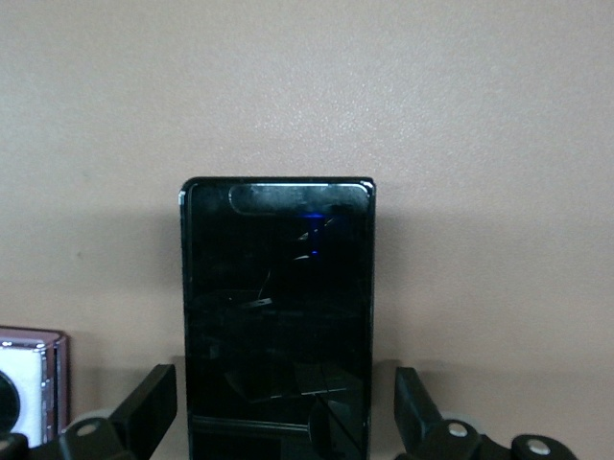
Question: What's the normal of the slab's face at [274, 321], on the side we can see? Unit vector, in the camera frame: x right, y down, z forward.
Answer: [-0.03, 0.09, -1.00]

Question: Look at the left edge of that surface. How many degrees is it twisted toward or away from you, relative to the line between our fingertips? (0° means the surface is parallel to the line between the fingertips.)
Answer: Away by 1°

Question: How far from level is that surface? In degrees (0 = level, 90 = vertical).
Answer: 2°

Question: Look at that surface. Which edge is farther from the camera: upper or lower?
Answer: Lower

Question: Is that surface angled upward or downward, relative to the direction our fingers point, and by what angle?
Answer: Down by 1°

